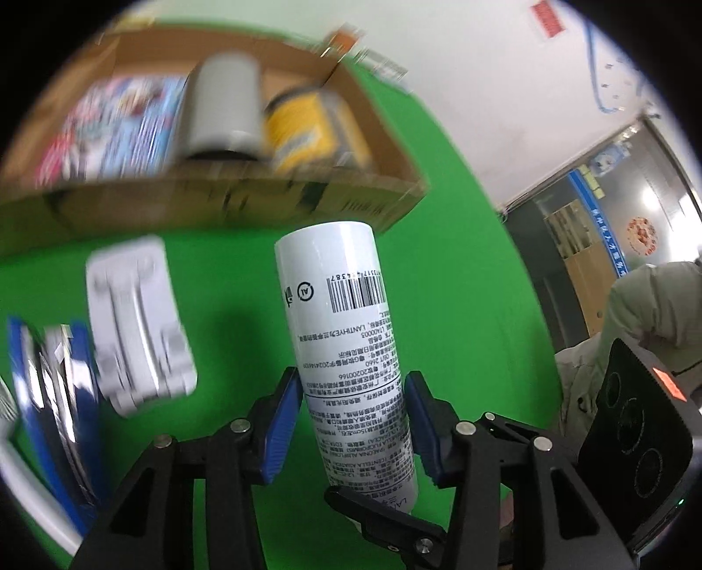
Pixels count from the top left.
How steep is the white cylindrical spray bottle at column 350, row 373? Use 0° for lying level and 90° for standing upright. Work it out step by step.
Ends: upper column 320, row 223; lower column 384, row 519
Axis, lower to upper (right, down, forward): (-0.20, -0.97, 0.15)
Up: (0.52, -0.41, -0.75)
Result: 10 degrees
